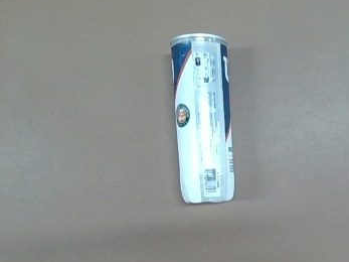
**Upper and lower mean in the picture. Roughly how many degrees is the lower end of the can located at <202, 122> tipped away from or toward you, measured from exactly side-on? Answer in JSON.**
{"direction": "toward", "degrees": 6}

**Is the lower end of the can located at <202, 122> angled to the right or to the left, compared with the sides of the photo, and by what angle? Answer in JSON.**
{"direction": "right", "degrees": 5}

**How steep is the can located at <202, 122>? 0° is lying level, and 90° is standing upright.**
0 degrees

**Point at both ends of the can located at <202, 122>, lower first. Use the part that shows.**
<208, 202> and <195, 33>

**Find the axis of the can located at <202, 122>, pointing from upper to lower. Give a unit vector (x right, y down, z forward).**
(0.07, 0.99, -0.09)

